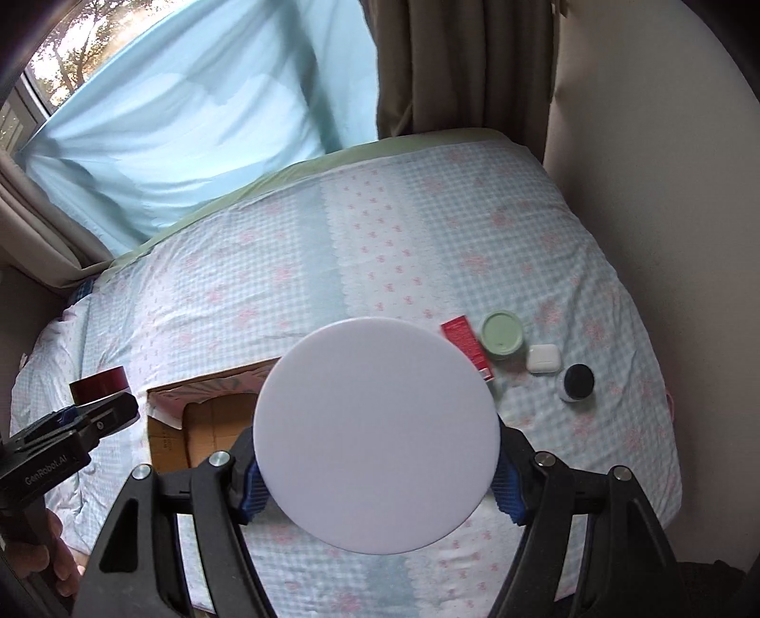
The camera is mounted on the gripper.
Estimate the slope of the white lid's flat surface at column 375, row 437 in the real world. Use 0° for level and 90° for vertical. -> 10°
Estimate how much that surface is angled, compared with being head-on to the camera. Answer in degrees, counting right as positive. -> -4
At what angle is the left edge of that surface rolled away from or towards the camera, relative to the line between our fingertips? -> Away from the camera by 3°
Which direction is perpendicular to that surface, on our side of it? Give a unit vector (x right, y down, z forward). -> [-0.05, -0.29, -0.96]
